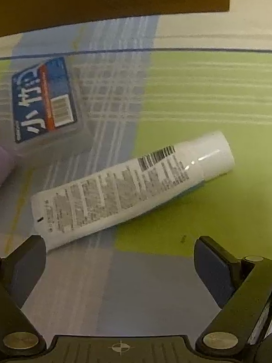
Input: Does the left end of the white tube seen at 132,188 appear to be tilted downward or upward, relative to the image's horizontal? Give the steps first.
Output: Ends: left 33,226; right 229,148
Result: Downward.
